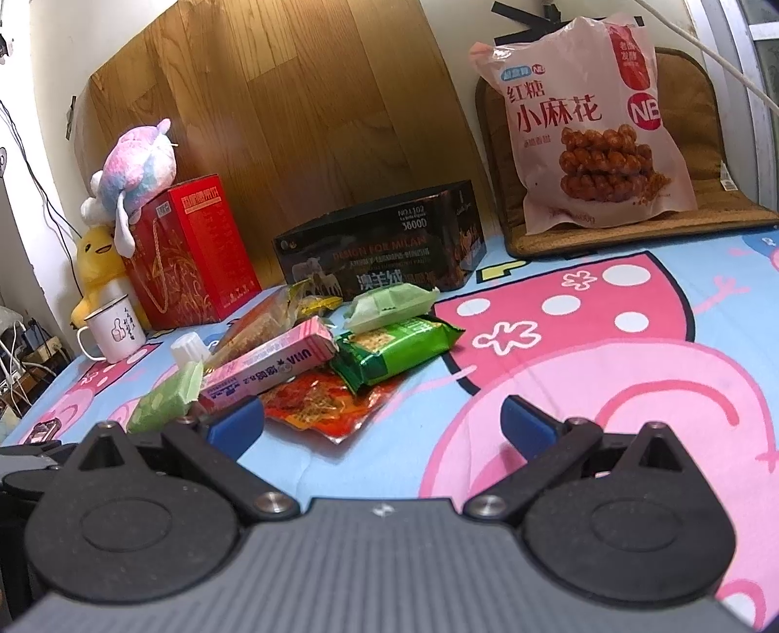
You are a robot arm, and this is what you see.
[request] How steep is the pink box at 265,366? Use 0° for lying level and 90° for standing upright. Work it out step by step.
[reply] Ends: right 330,333; left 200,399
Axis, left to right (right, down, forward): (0.89, -0.44, -0.15)
Up: (-0.29, -0.86, -0.41)
Result: 10°
